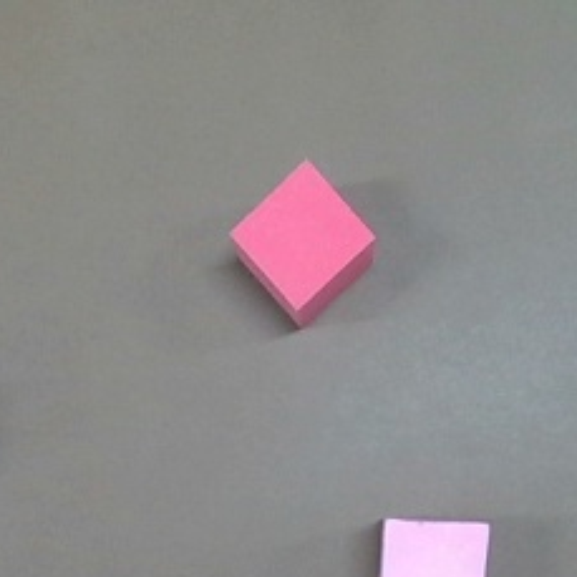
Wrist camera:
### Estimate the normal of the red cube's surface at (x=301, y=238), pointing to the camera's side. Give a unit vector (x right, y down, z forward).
[-0.07, -0.21, -0.97]

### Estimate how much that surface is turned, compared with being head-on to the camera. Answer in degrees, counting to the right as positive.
-4

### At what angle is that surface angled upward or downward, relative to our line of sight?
upward by 15°

